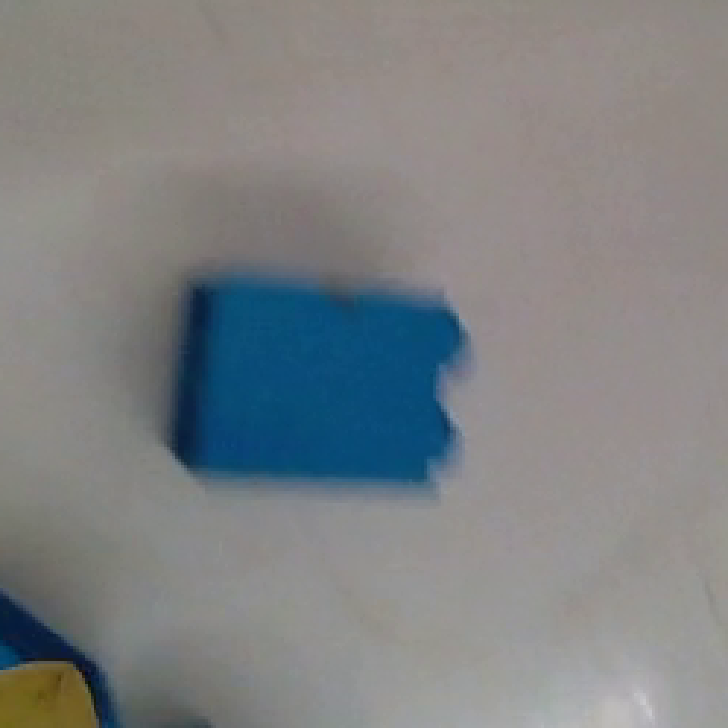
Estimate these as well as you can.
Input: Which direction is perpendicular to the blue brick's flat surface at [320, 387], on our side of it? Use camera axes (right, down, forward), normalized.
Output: (0.28, 0.06, -0.96)
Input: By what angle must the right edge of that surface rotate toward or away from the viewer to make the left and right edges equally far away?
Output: Turn it 14° toward the viewer
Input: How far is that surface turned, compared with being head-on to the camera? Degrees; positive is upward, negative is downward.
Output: -4
